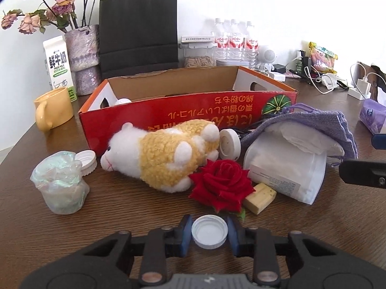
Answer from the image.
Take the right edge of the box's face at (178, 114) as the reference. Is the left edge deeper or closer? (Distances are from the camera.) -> Closer.
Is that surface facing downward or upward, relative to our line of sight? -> Down.
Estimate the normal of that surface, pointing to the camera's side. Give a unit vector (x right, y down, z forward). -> x=0.24, y=0.51, z=-0.82
